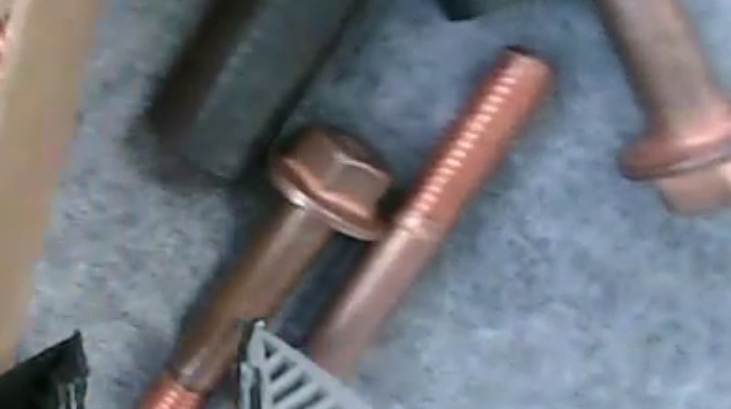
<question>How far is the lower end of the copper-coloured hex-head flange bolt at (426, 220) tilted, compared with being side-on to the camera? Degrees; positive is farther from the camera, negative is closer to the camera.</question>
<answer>8</answer>
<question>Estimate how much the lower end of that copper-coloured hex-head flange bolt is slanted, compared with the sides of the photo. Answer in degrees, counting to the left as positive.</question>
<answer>35</answer>
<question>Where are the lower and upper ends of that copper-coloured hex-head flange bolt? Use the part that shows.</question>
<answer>(323, 368) and (539, 60)</answer>
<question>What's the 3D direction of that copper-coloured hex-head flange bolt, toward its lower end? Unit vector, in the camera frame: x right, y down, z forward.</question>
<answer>(-0.53, 0.83, 0.15)</answer>
